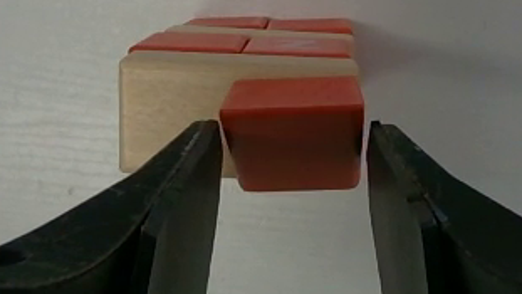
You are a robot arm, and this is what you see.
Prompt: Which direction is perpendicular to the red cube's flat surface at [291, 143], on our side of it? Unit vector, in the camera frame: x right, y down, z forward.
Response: [-0.04, 0.74, -0.67]

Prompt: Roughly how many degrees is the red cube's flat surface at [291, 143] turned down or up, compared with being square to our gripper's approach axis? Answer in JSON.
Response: {"direction": "up", "degrees": 10}

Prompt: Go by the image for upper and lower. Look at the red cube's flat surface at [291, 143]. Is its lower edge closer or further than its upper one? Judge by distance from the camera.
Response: Further.

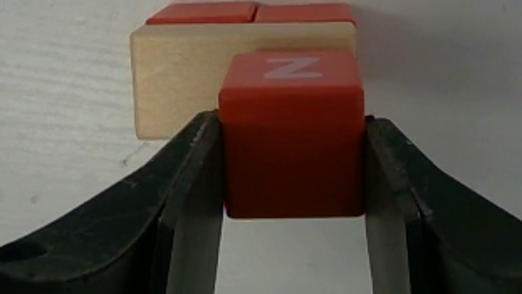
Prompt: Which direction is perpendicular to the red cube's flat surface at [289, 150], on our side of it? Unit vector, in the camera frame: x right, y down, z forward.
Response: [-0.08, 0.34, -0.94]

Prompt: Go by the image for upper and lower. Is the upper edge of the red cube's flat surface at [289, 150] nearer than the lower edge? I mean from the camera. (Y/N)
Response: Y

